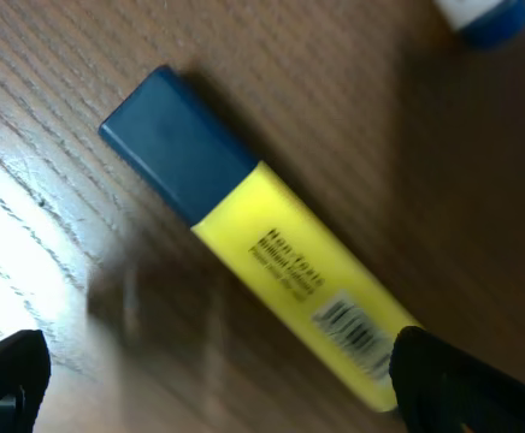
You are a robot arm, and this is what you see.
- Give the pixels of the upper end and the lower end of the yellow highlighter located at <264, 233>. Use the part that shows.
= <130, 93> and <413, 390>
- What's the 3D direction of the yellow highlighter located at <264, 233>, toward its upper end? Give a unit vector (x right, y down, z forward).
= x=-0.66, y=-0.71, z=-0.24
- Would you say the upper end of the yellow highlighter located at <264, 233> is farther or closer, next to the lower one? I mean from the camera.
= closer
